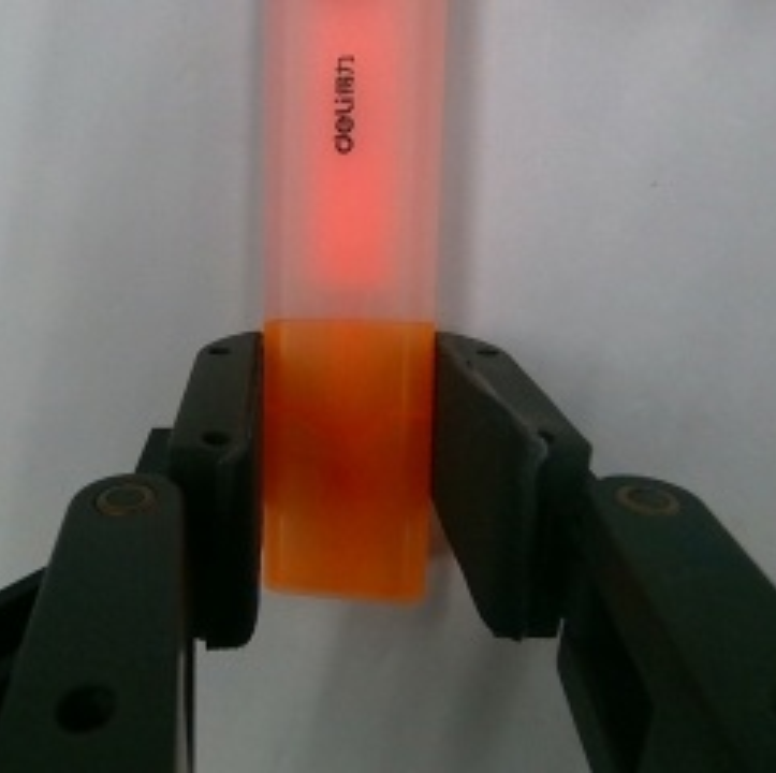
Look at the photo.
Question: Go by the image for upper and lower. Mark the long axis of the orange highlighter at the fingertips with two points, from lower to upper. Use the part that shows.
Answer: [345, 597] and [354, 1]

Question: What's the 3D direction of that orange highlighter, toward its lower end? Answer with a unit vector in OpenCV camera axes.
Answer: [-0.02, 0.99, 0.16]

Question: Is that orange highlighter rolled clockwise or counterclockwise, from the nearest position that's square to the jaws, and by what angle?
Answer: 0 degrees

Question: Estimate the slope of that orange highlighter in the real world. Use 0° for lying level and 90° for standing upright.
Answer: 2 degrees

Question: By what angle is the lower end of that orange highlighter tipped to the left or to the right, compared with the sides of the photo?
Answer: 1 degree to the left

